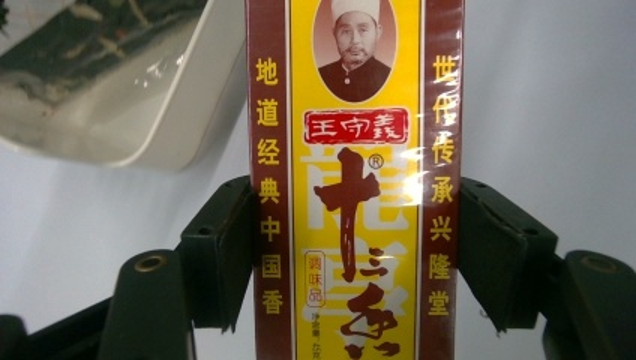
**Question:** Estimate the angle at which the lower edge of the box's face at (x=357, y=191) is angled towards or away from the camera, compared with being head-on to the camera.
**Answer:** Away from the camera by 7 degrees.

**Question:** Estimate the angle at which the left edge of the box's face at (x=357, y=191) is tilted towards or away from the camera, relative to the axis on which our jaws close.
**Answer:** Away from the camera by 3 degrees.

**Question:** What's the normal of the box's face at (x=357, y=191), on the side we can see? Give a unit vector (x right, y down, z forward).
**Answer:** (-0.06, 0.09, -0.99)

